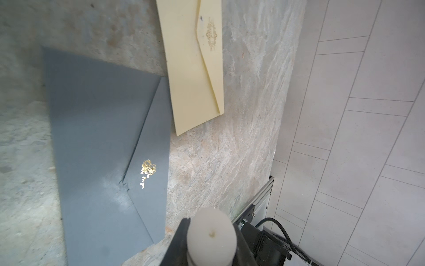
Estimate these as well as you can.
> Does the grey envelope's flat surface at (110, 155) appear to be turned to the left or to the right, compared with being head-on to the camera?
right
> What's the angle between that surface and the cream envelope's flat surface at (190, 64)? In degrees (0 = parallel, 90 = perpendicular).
1°
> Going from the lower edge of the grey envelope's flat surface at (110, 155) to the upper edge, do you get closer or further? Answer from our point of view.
closer
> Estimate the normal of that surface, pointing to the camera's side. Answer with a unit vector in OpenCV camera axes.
(0.75, 0.22, -0.62)
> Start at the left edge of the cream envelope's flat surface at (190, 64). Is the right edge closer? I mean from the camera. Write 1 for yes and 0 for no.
0
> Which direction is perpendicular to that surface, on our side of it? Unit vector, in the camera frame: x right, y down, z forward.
(0.76, 0.23, -0.60)
